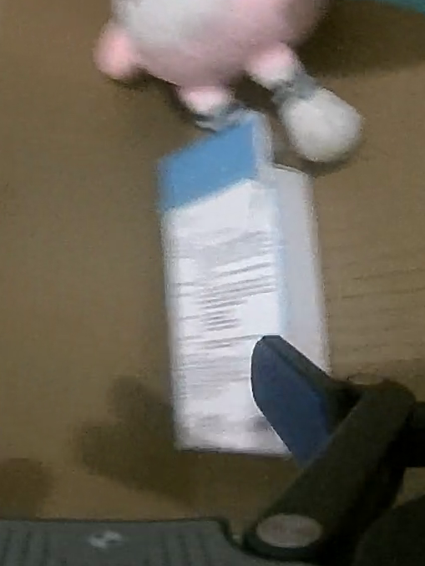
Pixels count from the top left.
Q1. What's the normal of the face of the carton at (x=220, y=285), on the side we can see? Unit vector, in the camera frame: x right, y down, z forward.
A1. x=-0.70, y=-0.05, z=-0.71

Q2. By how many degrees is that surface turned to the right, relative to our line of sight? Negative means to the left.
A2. -44

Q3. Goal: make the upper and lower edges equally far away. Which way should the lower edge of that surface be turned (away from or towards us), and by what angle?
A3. turn it 3° away from us

